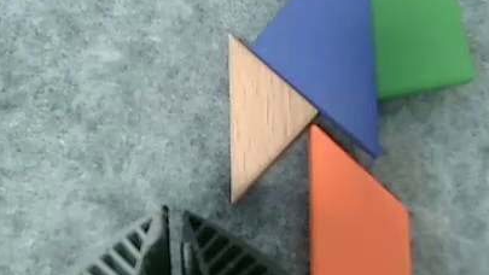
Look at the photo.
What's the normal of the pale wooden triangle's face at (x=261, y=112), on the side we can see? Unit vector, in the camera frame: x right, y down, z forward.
(0.08, -0.17, -0.98)

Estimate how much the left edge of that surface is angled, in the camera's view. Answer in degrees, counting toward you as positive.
6

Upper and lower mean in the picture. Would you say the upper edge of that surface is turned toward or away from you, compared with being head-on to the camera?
away

